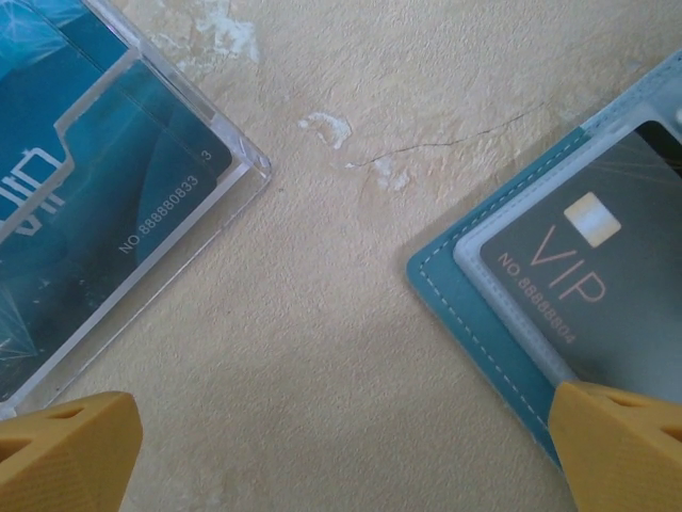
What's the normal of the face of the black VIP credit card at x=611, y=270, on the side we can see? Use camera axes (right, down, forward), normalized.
x=-0.16, y=-0.10, z=-0.98
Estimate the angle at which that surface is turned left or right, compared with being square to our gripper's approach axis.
11 degrees left
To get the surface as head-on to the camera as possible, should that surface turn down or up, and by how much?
turn it 4 degrees down
